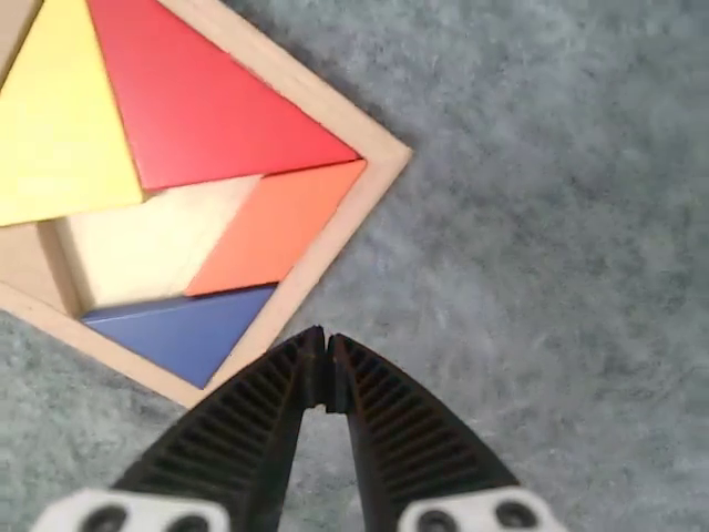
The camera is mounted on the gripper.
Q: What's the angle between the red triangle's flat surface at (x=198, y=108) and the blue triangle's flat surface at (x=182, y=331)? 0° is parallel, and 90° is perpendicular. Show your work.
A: Normal (right, down, forward): x=0.02, y=0.32, z=-0.95
Other normal: x=0.04, y=0.32, z=-0.95
Result: 1°
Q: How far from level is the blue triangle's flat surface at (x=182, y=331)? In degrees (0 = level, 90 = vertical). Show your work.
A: Normal (right, down, forward): x=0.04, y=0.32, z=-0.95
Up: x=0.03, y=0.32, z=-0.95
Result: 1°
